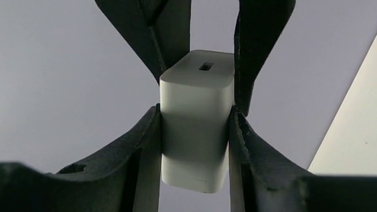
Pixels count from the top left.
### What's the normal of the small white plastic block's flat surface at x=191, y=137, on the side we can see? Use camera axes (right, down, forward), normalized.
x=-0.22, y=0.47, z=-0.85

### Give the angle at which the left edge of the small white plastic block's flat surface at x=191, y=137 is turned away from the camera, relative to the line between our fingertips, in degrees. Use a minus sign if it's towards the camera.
8

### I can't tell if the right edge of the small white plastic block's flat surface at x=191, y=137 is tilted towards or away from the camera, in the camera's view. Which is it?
towards

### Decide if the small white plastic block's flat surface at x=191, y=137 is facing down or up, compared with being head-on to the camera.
down

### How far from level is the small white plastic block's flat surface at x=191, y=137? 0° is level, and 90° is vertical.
89 deg

